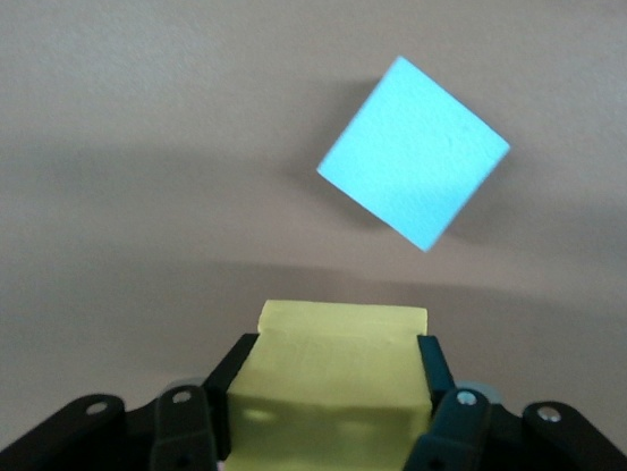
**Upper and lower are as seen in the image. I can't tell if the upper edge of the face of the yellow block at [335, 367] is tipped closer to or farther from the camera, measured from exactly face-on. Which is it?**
farther

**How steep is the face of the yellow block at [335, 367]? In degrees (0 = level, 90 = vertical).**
80°

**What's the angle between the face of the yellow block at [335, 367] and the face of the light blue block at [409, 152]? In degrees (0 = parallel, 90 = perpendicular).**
77°

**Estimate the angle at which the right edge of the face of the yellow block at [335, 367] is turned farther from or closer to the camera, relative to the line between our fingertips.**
farther by 3°

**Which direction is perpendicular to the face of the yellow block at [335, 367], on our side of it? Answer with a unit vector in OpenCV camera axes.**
x=0.00, y=-0.92, z=-0.38

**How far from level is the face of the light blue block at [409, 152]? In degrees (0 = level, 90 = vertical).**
3°

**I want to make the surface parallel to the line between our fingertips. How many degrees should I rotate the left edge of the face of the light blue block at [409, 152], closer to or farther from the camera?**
turn it closer to the camera by 1°

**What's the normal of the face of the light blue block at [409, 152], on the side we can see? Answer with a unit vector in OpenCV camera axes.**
x=-0.14, y=0.15, z=-0.98

